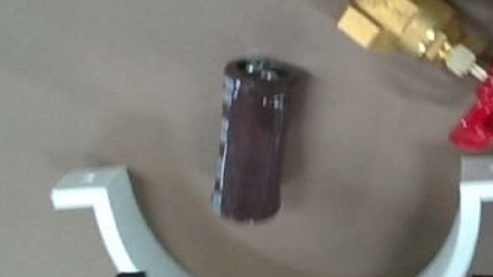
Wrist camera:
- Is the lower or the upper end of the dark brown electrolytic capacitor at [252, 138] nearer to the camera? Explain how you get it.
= Ends: upper [261, 58]; lower [244, 221]
Axis, lower to upper (right, down, forward): [0.09, -0.91, -0.40]
Result: upper
